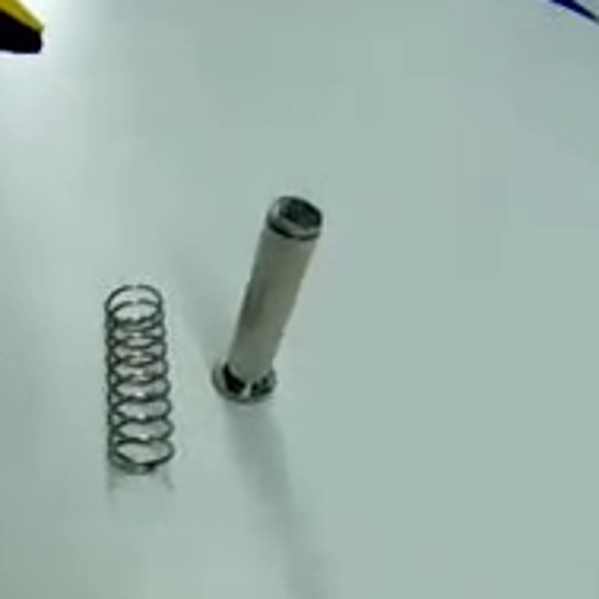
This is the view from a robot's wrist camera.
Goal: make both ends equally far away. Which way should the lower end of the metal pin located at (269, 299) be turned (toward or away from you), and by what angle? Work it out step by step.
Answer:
Ends: lower (236, 402); upper (300, 198)
Axis, upper to lower (right, down, forward): [-0.26, 0.70, 0.67]
Result: turn it 44 degrees toward me
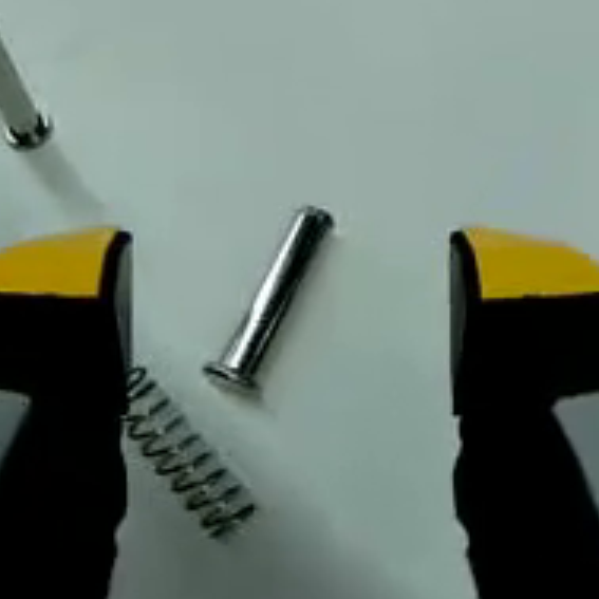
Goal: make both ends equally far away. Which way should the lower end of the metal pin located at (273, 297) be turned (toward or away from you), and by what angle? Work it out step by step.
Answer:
Ends: lower (228, 385); upper (317, 207)
Axis, upper to lower (right, down, forward): [-0.38, 0.85, -0.36]
Result: turn it 21 degrees away from me
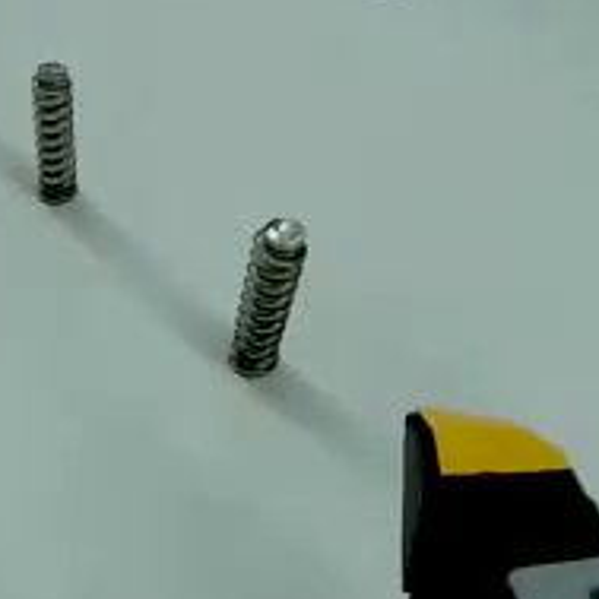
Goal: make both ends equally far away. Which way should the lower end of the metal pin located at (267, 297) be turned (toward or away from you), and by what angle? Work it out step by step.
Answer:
Ends: lower (247, 375); upper (285, 218)
Axis, upper to lower (right, down, forward): [-0.19, 0.69, 0.69]
Result: turn it 45 degrees toward me
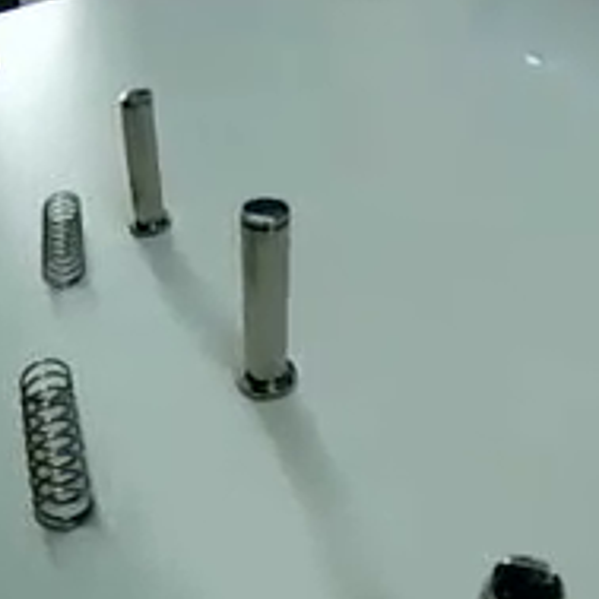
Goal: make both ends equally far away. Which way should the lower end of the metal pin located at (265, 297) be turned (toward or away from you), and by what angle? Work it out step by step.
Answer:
Ends: lower (268, 398); upper (264, 197)
Axis, upper to lower (right, down, forward): [-0.01, 0.78, 0.63]
Result: turn it 40 degrees toward me
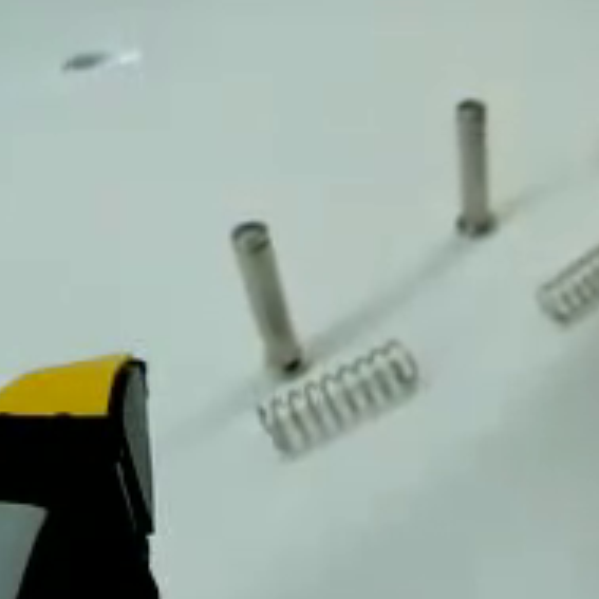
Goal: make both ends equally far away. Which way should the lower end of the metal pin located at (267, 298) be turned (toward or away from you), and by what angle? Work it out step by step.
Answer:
Ends: lower (290, 373); upper (246, 222)
Axis, upper to lower (right, down, forward): [0.17, 0.72, 0.67]
Result: turn it 42 degrees toward me
